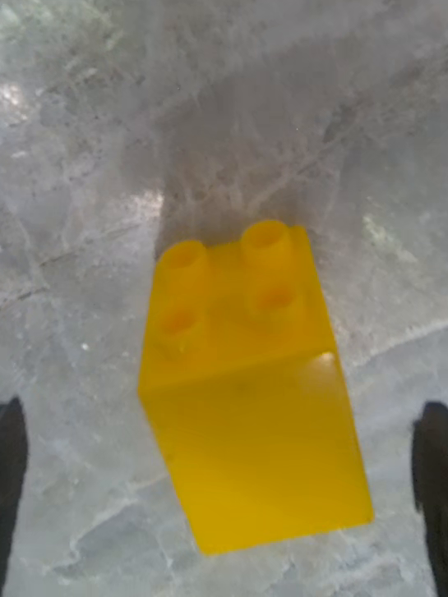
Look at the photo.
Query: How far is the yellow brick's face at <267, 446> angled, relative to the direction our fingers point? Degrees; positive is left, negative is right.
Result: 0
